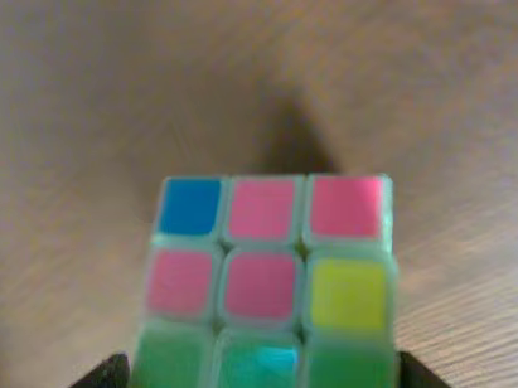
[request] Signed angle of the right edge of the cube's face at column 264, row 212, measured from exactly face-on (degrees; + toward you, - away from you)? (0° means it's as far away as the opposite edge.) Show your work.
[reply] Normal (right, down, forward): x=-0.19, y=-0.34, z=-0.92
Result: 10
